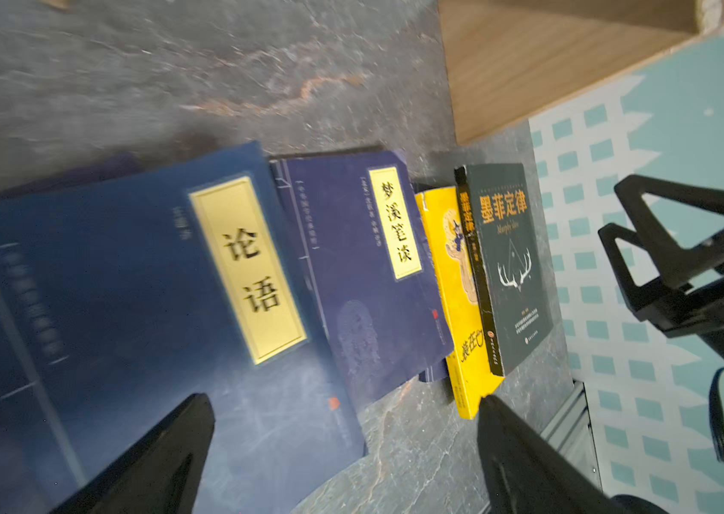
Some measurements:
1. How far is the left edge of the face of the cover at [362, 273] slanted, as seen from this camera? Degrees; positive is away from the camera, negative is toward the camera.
-35
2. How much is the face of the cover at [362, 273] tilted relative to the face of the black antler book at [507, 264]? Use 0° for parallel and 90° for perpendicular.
5 degrees
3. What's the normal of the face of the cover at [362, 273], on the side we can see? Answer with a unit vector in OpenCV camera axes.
x=0.57, y=-0.11, z=-0.81
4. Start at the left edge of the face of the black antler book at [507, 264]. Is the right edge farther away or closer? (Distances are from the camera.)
farther away
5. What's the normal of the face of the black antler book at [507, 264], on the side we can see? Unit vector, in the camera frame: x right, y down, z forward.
x=0.64, y=-0.09, z=-0.76
